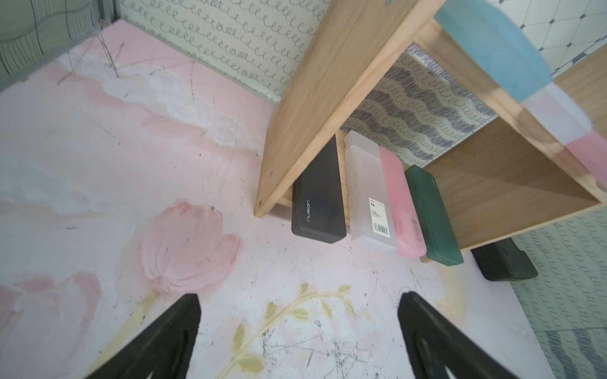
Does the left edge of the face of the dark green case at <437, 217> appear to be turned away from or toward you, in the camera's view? Toward me
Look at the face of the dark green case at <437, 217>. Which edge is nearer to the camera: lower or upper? The lower edge
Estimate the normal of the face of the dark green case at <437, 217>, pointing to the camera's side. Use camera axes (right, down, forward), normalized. (0.44, -0.50, -0.75)
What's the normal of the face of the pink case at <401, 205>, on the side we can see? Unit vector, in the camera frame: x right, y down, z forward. (0.51, -0.48, -0.71)
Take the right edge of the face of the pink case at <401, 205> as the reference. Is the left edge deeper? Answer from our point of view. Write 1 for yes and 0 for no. 0
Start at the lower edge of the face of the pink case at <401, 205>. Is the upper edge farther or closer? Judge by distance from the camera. Farther
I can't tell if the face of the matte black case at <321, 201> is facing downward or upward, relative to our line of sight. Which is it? Upward
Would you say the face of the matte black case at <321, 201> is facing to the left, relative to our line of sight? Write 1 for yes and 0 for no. 0
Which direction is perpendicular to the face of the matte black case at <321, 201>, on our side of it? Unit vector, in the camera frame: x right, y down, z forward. (0.49, -0.49, -0.72)
